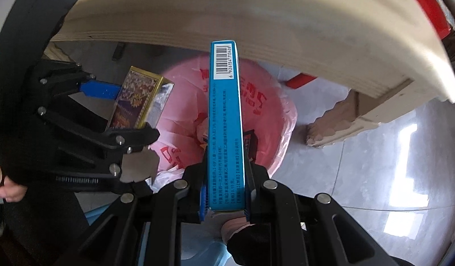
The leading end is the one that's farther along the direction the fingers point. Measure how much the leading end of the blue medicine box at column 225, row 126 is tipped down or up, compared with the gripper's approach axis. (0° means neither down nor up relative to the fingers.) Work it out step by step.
Ends: upper column 222, row 40; lower column 227, row 210
Axis, lower to upper (right, down, forward): x=-0.03, y=-0.96, z=0.29
Fingers: x=-0.01, y=-0.39, z=0.92
Result: Up by 50 degrees.
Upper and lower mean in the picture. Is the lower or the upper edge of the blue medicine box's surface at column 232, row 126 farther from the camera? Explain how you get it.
Normal (right, down, forward): x=-0.04, y=-0.29, z=-0.96
Result: Upper.
